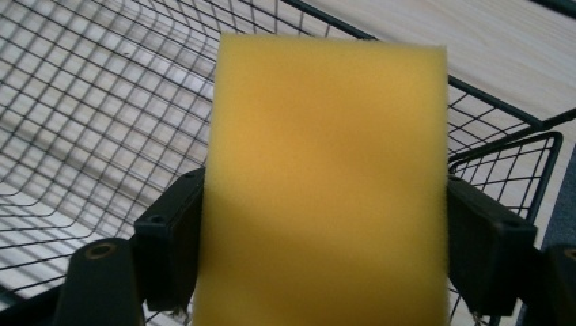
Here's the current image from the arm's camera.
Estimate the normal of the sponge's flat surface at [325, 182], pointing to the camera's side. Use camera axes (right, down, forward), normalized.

[0.02, -0.08, -1.00]

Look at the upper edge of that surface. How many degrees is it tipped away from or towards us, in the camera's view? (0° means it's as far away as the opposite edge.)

1 degree away.

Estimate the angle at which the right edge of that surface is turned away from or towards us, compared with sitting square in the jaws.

1 degree away.

